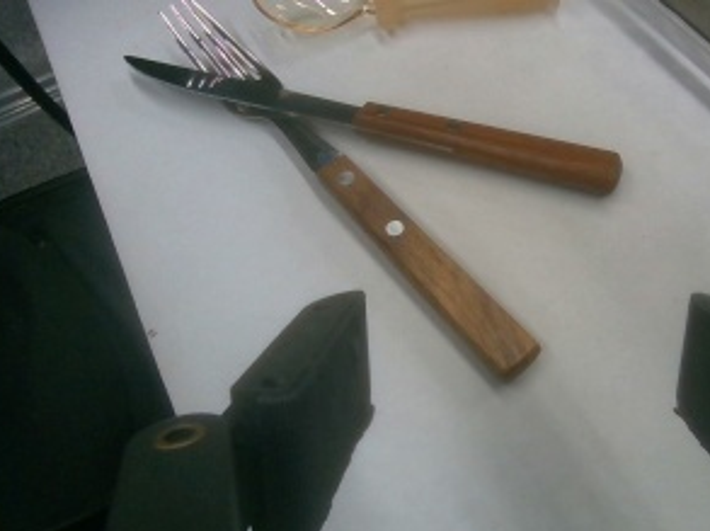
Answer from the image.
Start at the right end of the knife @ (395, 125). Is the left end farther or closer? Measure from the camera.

farther

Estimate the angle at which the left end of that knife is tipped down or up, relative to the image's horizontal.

13° up

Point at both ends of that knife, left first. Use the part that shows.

(126, 64) and (619, 177)

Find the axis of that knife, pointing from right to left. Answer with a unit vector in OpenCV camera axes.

[-0.89, -0.25, 0.39]

